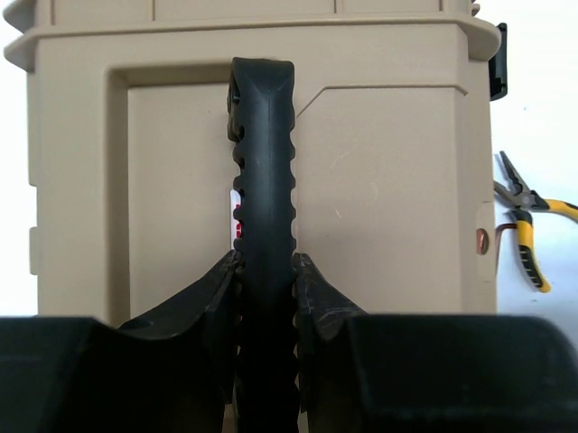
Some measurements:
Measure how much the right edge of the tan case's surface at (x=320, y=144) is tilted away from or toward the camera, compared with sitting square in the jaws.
0 degrees.
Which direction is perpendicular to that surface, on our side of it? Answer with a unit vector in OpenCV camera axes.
[0.01, -0.03, -1.00]
